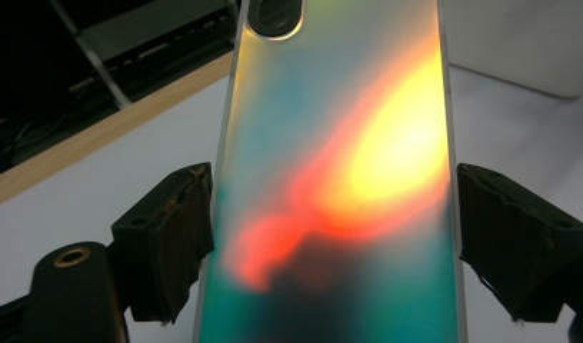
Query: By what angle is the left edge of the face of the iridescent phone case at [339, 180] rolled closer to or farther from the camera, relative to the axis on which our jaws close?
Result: 9 deg farther
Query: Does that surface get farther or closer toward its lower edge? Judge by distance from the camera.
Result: closer
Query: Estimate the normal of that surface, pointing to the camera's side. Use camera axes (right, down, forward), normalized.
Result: x=-0.19, y=-0.21, z=-0.96
